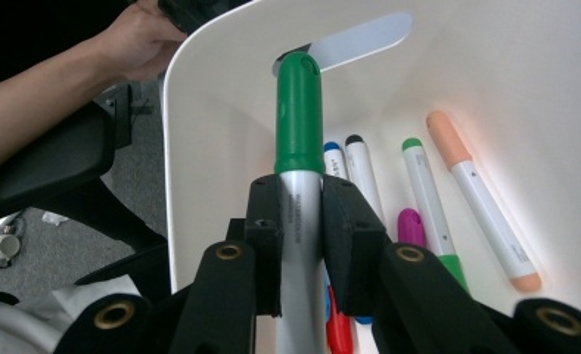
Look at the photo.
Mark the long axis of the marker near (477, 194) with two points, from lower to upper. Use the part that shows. (532, 290) and (431, 113)
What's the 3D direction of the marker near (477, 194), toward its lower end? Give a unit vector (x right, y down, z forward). (0.27, 0.88, -0.40)
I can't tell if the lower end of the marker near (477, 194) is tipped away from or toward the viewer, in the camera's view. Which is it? toward the viewer
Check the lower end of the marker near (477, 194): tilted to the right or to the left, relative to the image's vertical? to the right
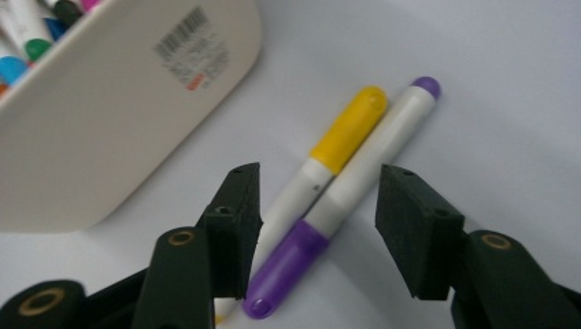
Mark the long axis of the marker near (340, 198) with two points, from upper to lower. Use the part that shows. (435, 80) and (247, 313)
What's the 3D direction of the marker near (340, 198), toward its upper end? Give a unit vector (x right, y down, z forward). (0.64, -0.76, 0.10)
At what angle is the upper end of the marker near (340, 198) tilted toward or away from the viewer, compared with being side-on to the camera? away from the viewer by 9°
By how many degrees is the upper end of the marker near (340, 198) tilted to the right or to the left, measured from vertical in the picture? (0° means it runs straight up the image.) to the right by 39°
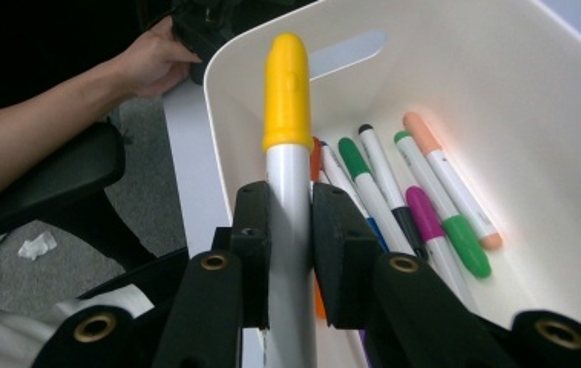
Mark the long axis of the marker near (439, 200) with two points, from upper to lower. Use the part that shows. (398, 132) and (485, 276)
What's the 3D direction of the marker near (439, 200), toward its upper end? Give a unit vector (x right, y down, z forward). (-0.28, -0.82, 0.49)
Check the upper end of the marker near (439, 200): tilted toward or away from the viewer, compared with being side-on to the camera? away from the viewer
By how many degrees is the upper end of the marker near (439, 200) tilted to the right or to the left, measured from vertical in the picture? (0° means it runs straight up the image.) to the left by 31°
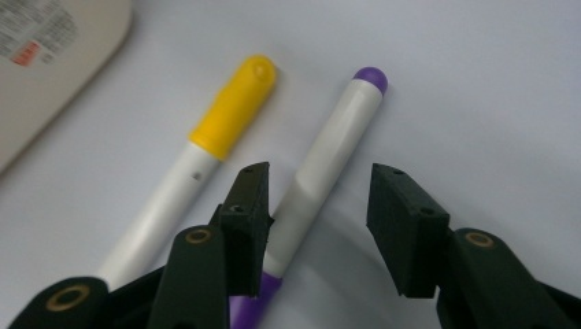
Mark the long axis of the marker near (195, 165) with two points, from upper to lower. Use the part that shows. (269, 59) and (109, 289)
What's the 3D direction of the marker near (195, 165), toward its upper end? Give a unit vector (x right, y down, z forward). (0.53, -0.83, 0.15)
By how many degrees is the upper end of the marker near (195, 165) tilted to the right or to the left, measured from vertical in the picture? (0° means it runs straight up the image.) to the right by 35°
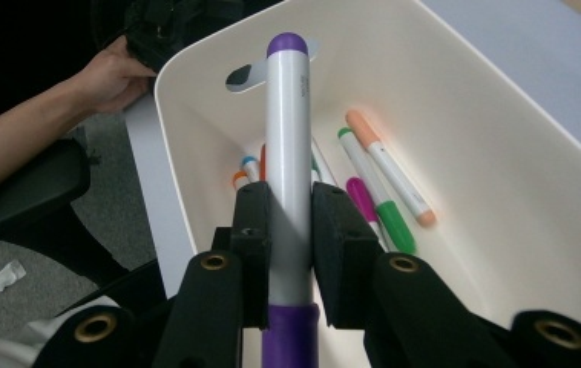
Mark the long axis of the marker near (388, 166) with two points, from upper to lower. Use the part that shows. (348, 111) and (431, 224)
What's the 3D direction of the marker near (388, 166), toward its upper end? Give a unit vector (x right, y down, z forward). (-0.42, -0.79, 0.45)
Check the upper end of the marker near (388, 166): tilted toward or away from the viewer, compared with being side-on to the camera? away from the viewer
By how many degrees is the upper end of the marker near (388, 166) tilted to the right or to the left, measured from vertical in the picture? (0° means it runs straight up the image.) to the left by 36°
